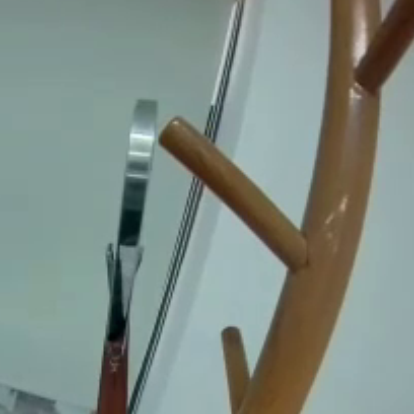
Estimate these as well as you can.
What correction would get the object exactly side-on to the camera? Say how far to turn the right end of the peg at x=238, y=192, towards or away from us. turn it 5 degrees towards us
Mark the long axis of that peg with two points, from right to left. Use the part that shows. x=305, y=264 and x=166, y=126
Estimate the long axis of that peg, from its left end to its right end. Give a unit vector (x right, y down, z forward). (0.72, 0.69, 0.04)
